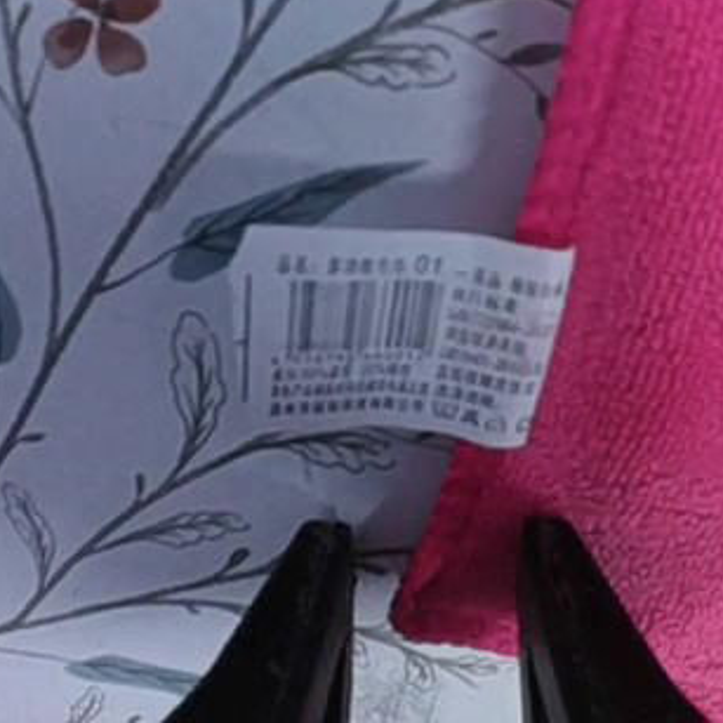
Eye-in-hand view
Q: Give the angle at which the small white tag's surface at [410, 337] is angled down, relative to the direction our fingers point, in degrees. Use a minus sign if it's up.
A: -12
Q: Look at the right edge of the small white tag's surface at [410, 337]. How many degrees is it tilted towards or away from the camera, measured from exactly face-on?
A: 13° towards
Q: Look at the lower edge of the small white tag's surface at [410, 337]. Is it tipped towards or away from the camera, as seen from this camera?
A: away
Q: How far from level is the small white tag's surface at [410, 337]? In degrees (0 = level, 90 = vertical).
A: 14°
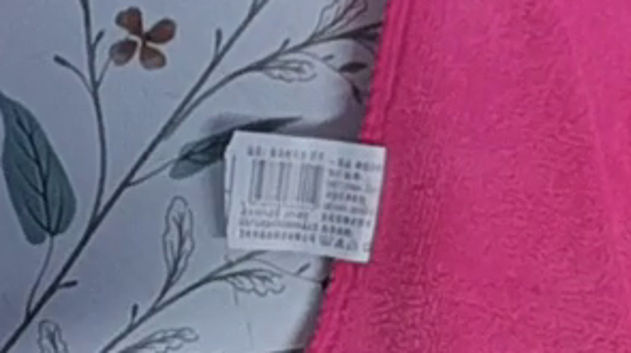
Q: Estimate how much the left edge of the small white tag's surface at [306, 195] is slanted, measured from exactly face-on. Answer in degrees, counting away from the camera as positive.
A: -12
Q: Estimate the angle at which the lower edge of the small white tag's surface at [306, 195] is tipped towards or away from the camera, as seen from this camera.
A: 5° away
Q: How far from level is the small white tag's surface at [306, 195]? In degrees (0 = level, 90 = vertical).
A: 4°
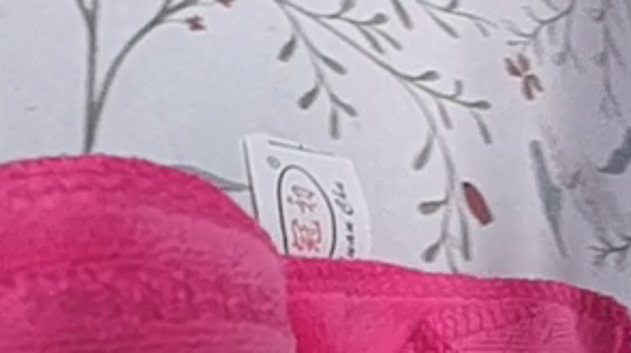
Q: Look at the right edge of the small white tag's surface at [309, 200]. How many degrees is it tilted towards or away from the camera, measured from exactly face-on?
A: 35° away
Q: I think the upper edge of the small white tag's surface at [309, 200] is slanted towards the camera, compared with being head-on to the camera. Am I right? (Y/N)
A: N
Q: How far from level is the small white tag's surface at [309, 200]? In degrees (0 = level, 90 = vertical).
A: 0°
